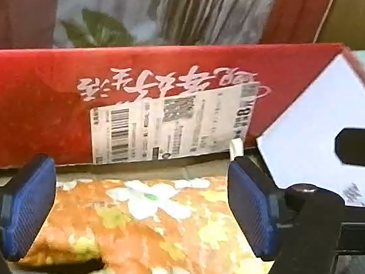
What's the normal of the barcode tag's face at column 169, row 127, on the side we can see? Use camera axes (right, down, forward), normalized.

x=0.31, y=0.73, z=-0.61

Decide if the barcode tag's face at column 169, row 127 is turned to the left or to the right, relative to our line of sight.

Right.

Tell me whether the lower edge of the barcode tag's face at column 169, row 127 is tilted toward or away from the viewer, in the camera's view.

Away.

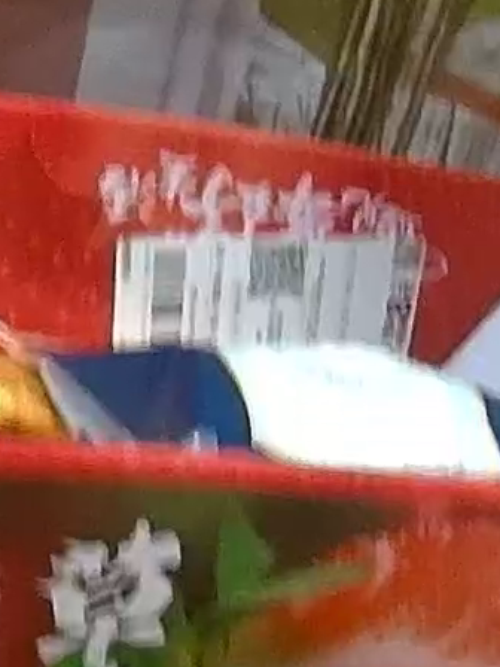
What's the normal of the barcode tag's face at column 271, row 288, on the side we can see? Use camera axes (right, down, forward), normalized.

x=0.28, y=0.39, z=-0.88

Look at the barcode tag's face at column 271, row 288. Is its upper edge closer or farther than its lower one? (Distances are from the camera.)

Closer.

